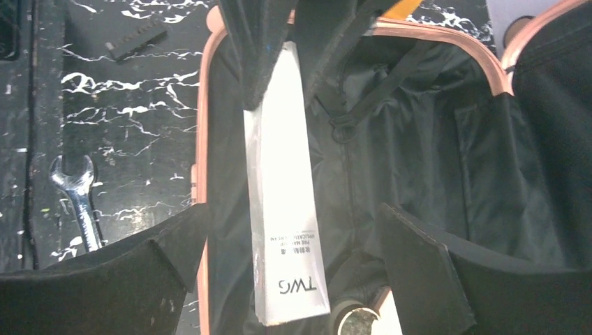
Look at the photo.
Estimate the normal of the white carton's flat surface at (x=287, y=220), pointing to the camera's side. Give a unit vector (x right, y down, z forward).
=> (0.30, -0.31, -0.90)
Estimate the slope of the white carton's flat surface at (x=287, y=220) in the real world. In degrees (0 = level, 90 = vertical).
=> 10 degrees
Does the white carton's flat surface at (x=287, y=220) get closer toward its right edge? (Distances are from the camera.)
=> no
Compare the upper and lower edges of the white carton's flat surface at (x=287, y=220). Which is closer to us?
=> lower
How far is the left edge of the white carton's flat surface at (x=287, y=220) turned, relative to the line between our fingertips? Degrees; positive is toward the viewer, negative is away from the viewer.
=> 17
